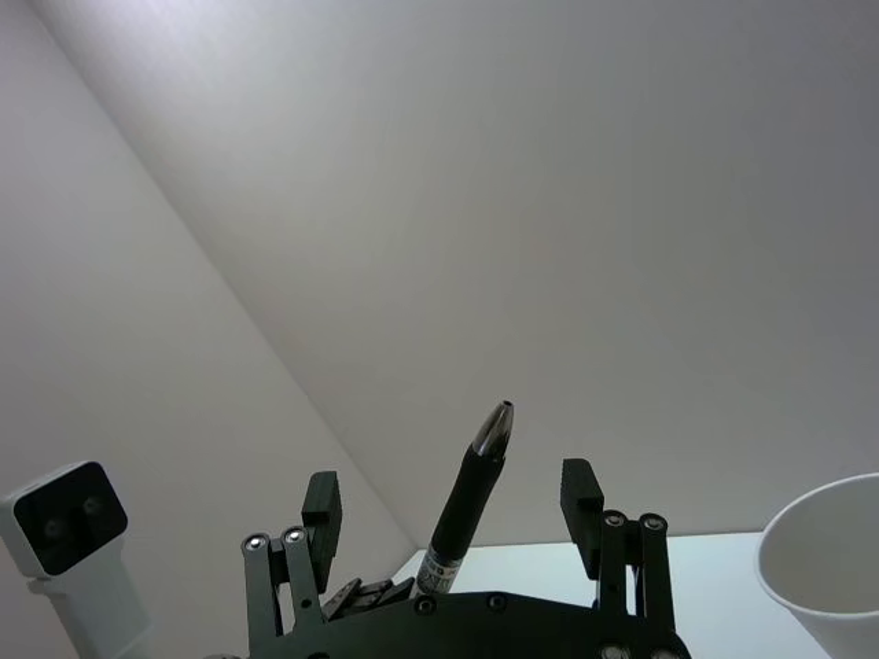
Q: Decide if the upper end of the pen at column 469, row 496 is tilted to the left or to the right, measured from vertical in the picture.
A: to the right
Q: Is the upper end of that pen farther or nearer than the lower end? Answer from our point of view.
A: nearer
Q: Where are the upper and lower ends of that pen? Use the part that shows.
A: column 507, row 401 and column 428, row 599
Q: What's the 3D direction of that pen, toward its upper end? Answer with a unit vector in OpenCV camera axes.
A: x=0.30, y=-0.90, z=-0.33
